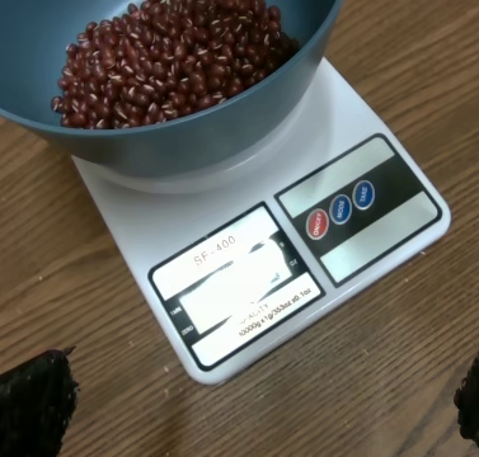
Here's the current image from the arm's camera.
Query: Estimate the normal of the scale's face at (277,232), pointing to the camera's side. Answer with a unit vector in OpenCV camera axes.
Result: [-0.09, -0.29, -0.95]
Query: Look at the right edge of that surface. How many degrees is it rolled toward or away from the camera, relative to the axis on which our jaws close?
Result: 0 degrees.
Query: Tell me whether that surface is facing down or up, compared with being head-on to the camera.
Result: Up.
